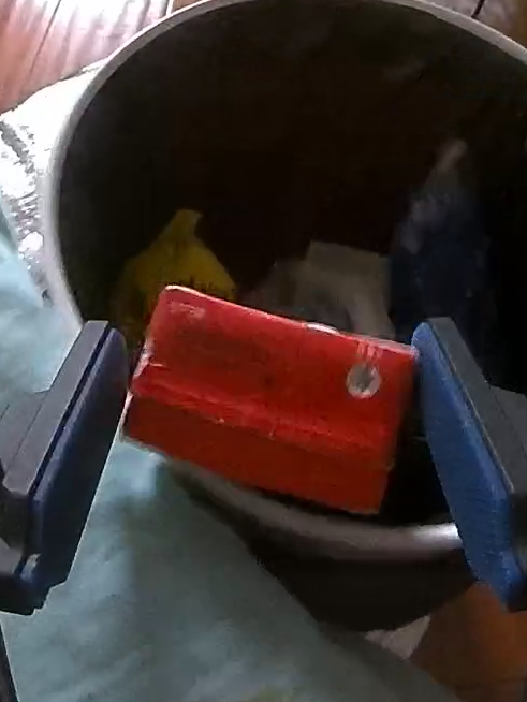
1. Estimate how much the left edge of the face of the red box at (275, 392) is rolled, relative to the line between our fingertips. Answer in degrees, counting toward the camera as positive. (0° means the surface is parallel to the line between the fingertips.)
-4
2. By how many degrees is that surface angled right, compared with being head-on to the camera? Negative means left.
-3
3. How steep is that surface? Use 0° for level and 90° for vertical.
26 degrees
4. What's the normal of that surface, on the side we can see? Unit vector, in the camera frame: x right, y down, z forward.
[-0.07, -0.03, -1.00]
